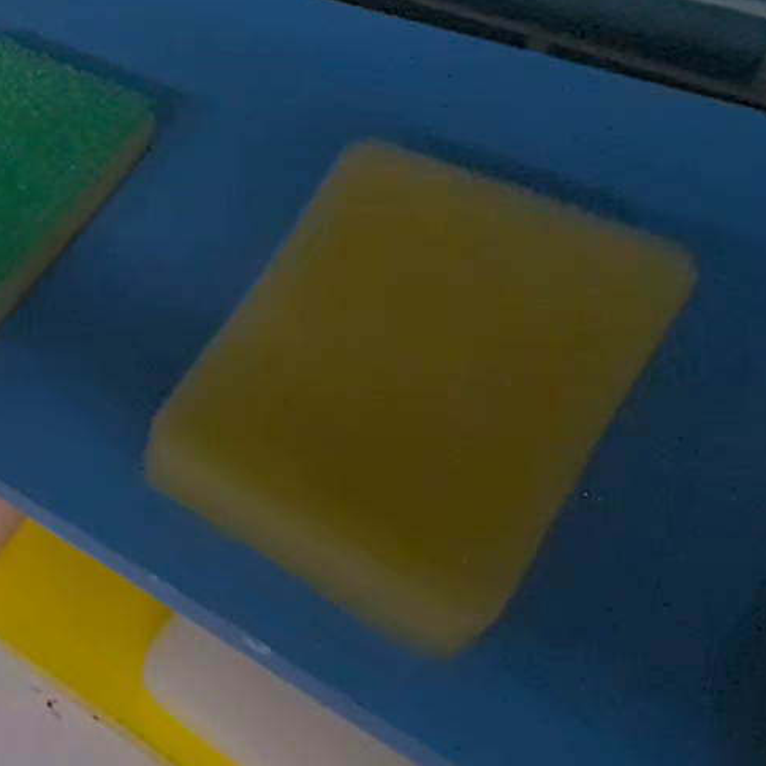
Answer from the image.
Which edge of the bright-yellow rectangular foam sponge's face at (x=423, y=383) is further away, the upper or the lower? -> upper
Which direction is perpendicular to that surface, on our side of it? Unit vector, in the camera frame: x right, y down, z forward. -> [0.17, -0.48, -0.86]
